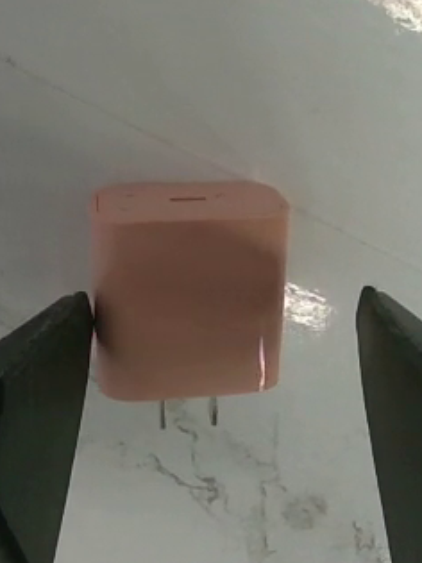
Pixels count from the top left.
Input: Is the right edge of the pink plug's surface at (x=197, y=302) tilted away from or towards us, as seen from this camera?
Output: Away from us
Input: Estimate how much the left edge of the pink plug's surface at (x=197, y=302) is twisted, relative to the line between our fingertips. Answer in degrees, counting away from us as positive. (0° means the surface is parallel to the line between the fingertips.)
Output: -10
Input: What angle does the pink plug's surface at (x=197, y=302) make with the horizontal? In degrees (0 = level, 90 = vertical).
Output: 2 degrees
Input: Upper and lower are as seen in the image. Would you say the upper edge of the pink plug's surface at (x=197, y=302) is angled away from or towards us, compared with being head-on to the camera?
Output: Towards us
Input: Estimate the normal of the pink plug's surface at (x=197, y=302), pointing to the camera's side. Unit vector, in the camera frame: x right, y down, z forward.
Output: (0.15, 0.37, -0.92)
